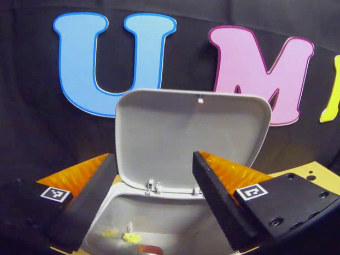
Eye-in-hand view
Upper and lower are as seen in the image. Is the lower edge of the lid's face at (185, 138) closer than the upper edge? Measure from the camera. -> No.
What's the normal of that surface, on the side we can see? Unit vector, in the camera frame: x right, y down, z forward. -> [-0.01, 0.52, -0.85]
